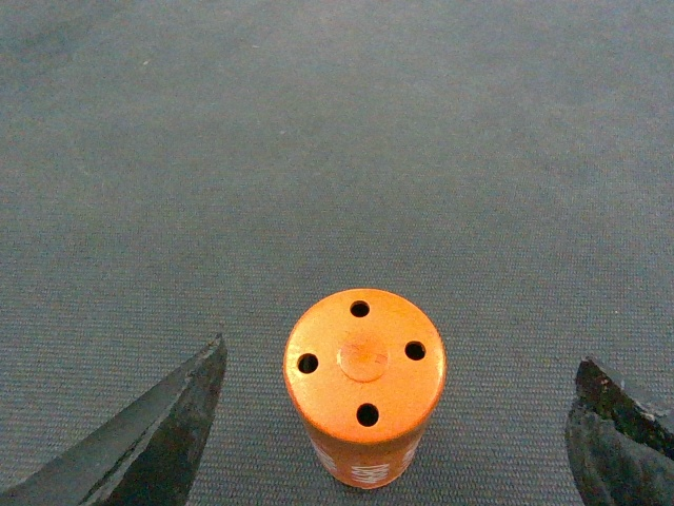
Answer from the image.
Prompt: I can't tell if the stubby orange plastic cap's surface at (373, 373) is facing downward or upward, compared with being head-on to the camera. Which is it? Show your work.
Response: Normal (right, down, forward): [-0.04, -0.65, -0.76]
Result: Upward.

